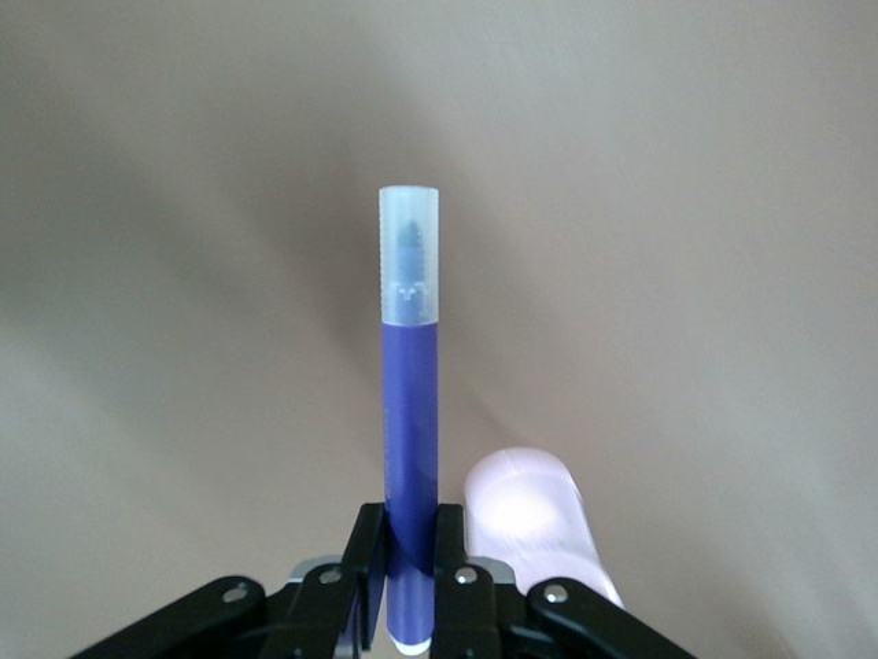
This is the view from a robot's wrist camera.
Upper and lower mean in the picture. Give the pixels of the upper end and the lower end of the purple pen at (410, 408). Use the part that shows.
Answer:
(408, 186) and (414, 655)
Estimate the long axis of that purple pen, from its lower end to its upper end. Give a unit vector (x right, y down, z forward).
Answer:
x=0.00, y=-0.99, z=-0.14
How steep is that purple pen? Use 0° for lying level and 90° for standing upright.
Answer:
18 deg
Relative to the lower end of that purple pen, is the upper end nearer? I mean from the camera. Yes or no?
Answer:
yes
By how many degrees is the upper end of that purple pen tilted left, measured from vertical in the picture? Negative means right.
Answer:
1
